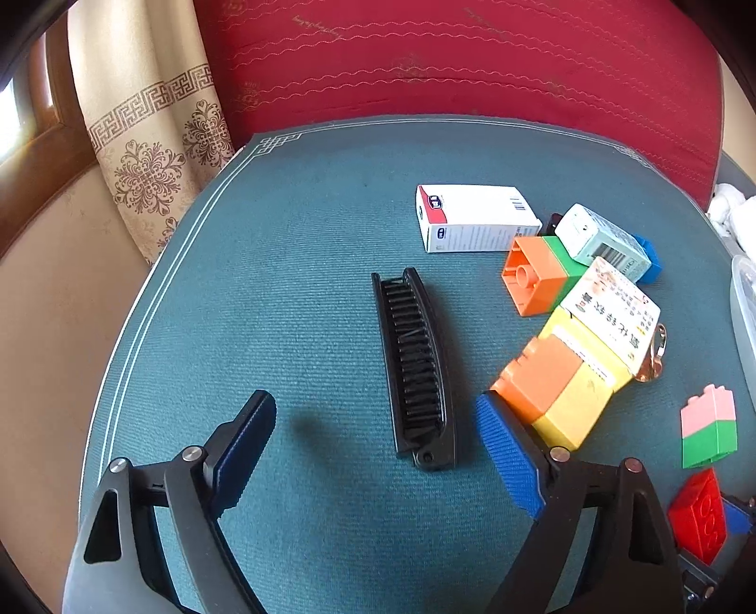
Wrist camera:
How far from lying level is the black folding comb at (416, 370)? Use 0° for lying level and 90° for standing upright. 2 degrees.
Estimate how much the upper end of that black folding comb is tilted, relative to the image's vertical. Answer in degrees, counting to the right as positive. -8
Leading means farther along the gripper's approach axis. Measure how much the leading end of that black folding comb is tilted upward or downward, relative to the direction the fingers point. 39 degrees upward.
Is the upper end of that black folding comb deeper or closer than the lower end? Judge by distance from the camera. Deeper.
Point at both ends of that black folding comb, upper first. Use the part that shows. (399, 268) and (428, 472)
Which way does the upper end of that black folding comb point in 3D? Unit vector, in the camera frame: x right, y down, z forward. [-0.07, -0.80, 0.60]
